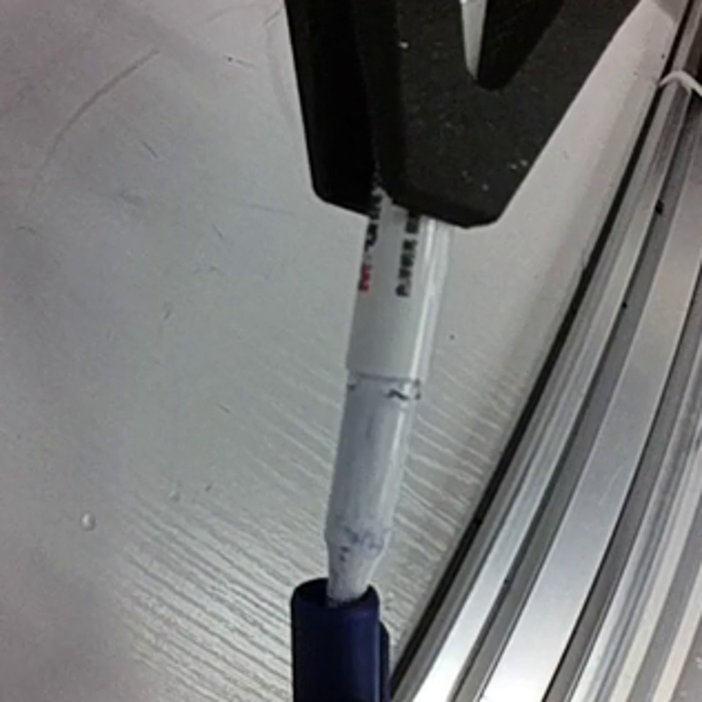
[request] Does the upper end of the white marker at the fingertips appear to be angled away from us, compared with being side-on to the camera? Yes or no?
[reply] no
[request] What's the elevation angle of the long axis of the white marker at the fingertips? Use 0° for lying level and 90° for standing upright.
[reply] 25°
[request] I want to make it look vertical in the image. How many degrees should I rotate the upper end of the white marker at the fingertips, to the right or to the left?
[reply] turn it 10° left
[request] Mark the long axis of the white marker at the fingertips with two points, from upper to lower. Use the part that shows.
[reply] x=415, y=197 and x=344, y=604
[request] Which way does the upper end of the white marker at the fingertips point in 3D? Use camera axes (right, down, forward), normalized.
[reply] x=0.17, y=-0.98, z=-0.09
